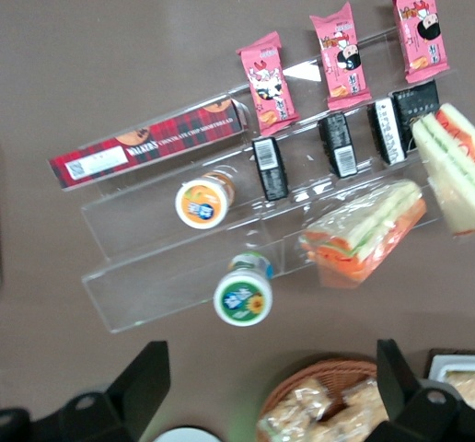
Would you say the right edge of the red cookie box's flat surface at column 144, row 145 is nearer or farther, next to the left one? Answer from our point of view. Nearer
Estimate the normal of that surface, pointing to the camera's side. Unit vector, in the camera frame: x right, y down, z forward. (-0.11, 0.28, -0.95)
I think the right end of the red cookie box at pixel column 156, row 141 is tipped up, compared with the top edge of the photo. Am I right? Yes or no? Yes
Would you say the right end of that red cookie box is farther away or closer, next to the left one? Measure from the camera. Closer
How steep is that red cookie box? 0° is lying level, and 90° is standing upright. 0 degrees
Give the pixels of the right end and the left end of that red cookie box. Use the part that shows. column 244, row 111 and column 56, row 177
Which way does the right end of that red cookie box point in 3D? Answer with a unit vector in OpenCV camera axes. (0.93, -0.31, -0.20)
